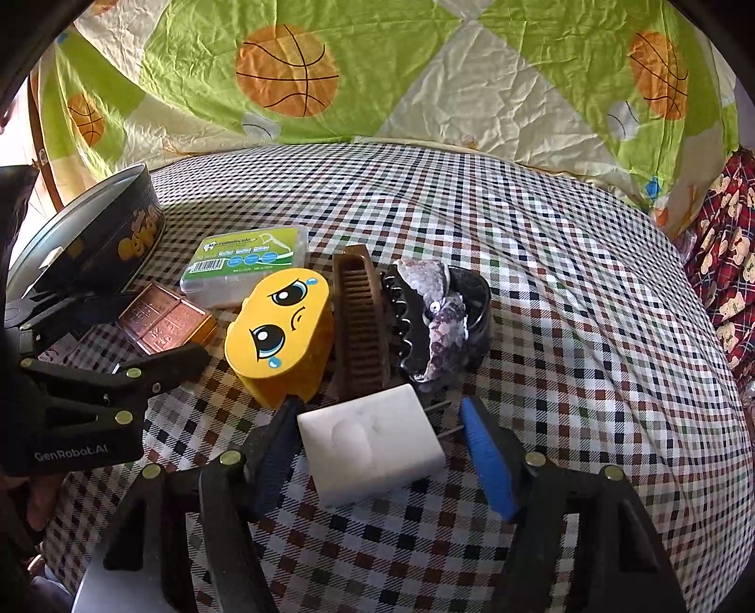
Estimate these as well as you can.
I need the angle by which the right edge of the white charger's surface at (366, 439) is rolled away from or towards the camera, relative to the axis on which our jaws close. 1 degree away
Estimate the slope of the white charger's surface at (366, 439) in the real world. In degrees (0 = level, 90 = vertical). 5 degrees
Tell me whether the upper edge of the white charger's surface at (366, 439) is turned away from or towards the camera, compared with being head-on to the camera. away
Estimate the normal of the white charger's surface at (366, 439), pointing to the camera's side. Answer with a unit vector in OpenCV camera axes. x=0.01, y=-0.61, z=-0.80
